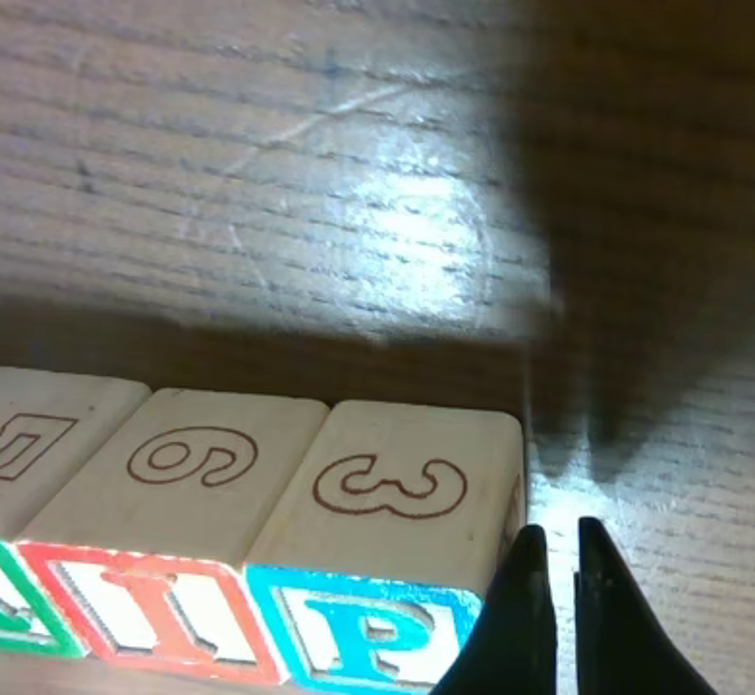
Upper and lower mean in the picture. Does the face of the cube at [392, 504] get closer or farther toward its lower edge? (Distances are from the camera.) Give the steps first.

Normal (right, down, forward): [-0.13, -0.80, -0.59]
Result: Closer.

